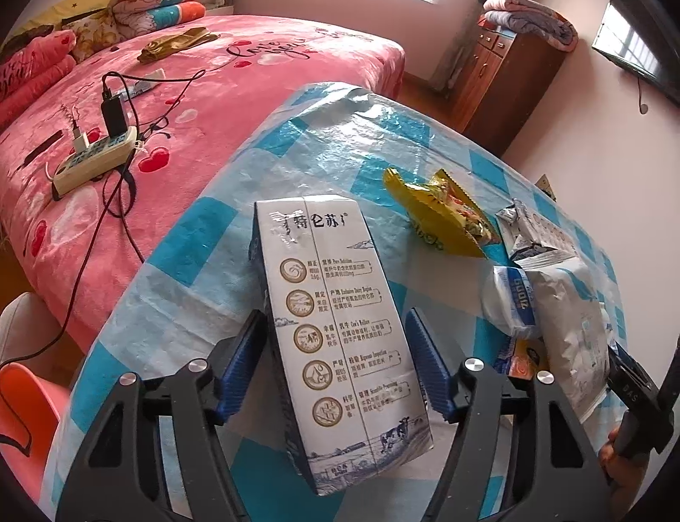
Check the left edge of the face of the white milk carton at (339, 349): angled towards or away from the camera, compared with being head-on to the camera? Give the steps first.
Normal (right, down, forward): x=0.32, y=-0.46, z=-0.83
Result: towards the camera

